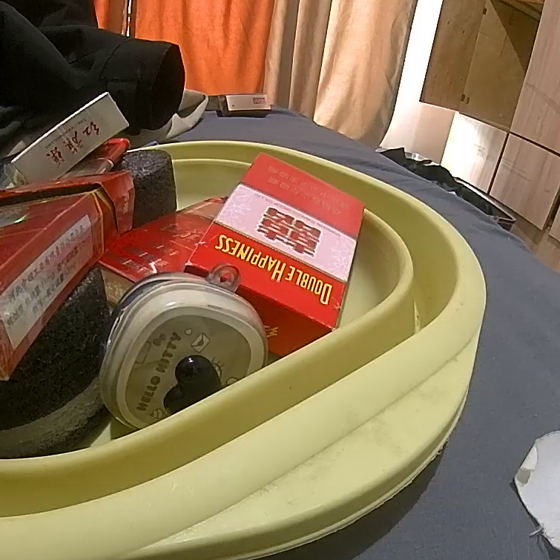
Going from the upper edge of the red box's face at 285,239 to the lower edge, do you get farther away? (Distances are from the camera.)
No.

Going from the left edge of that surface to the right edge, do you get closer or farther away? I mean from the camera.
Farther away.

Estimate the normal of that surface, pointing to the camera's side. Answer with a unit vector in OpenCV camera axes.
x=0.41, y=-0.66, z=-0.63

